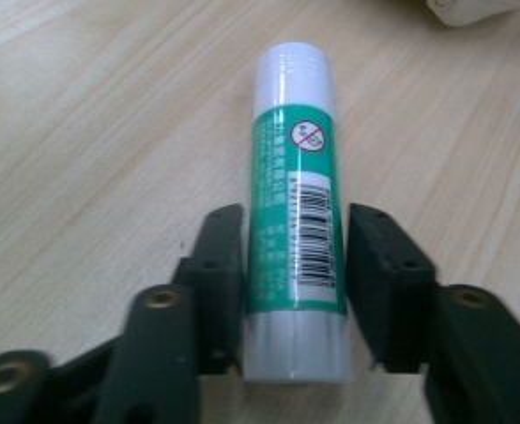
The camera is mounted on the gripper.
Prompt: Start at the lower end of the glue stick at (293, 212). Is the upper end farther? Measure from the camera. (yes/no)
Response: Yes

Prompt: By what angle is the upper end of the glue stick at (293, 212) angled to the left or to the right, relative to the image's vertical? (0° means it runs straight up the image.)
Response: 1° left

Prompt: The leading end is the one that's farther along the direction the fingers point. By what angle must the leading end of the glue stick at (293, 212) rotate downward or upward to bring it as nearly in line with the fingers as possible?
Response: Turn it 49° down

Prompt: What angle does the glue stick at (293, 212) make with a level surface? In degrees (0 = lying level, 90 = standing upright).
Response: 3°

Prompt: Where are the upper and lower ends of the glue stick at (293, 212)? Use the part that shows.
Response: (291, 43) and (294, 382)

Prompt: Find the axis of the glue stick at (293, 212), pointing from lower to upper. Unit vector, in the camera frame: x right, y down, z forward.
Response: x=0.03, y=-0.92, z=0.38

